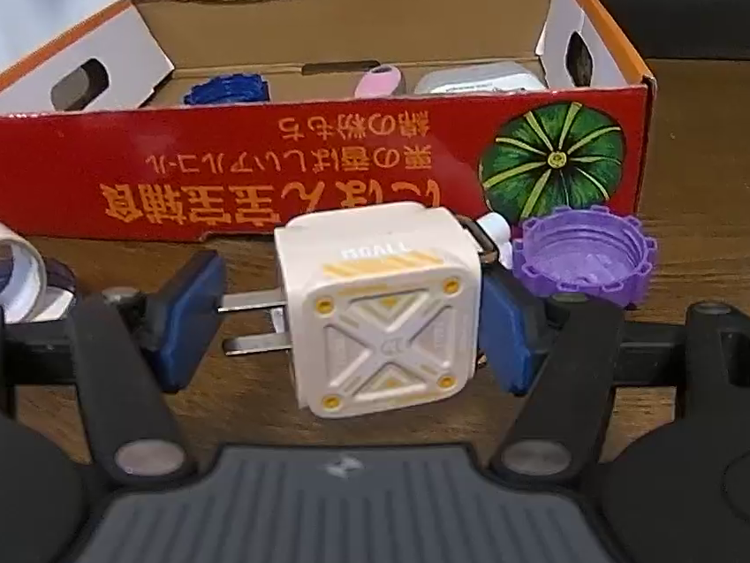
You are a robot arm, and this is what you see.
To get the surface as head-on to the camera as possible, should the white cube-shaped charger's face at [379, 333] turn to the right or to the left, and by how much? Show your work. Normal (right, down, forward): [0.16, 0.45, -0.88]
Result: Turn it 11° left
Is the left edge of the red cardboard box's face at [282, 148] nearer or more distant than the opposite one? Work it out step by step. Normal (right, down, forward): [-0.10, 0.66, -0.74]
Result: More distant
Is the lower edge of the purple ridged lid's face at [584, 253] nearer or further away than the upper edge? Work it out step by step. Normal (right, down, forward): [-0.11, -0.71, -0.70]
Result: Nearer
